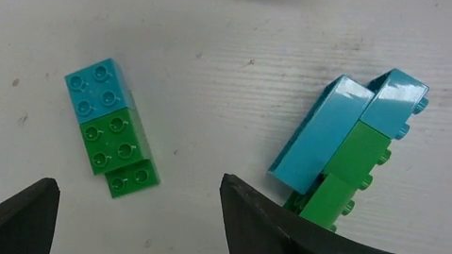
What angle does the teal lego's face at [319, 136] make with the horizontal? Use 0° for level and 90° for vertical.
0°
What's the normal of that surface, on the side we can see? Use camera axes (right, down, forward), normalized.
(-0.01, -0.08, -1.00)
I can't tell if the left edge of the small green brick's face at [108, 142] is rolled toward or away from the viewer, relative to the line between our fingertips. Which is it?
away
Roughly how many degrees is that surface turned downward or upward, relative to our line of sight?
5° up
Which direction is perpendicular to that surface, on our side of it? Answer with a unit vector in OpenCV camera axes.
(0.02, -0.12, -0.99)
